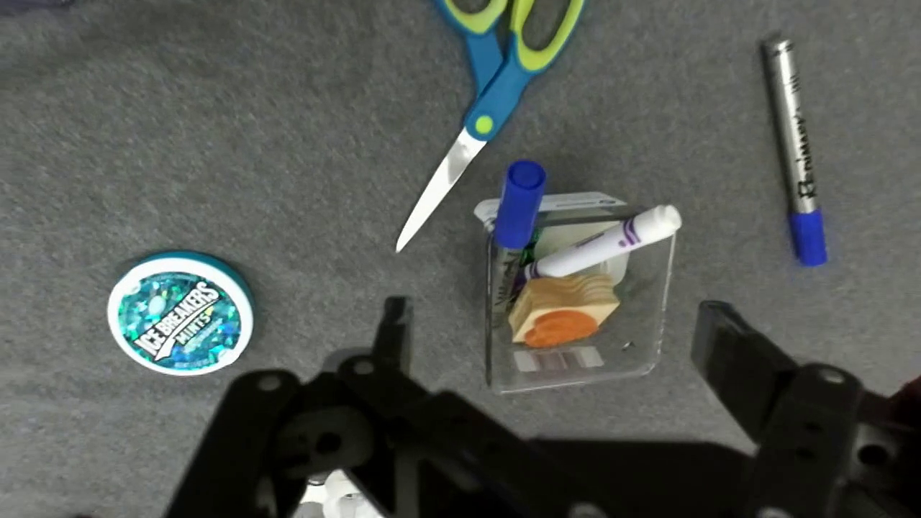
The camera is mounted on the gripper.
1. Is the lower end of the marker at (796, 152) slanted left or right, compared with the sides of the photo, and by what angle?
right by 9°
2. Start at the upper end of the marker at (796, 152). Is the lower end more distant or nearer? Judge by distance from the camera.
more distant
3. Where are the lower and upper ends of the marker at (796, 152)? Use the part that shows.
(814, 266) and (777, 34)
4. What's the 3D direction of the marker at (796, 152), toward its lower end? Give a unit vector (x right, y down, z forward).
(0.40, 0.83, 0.40)
